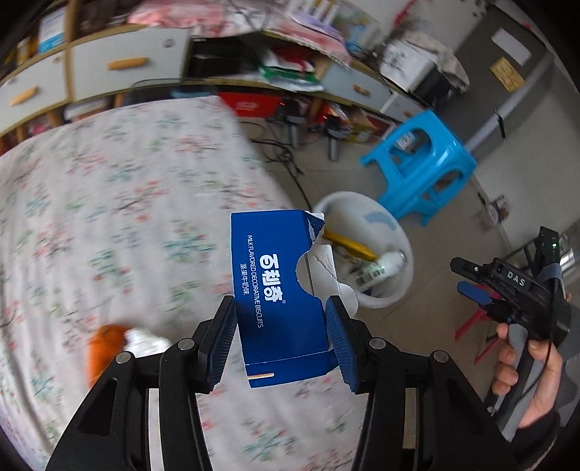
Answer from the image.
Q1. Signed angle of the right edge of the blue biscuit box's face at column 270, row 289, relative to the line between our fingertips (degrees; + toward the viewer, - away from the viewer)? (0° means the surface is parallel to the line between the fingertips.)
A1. -6

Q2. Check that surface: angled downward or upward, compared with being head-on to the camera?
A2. upward

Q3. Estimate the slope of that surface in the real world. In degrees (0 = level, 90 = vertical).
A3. 15 degrees

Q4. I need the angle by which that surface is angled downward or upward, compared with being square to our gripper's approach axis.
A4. upward by 42 degrees

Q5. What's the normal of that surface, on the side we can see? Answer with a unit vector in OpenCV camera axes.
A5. [0.14, -0.48, -0.87]

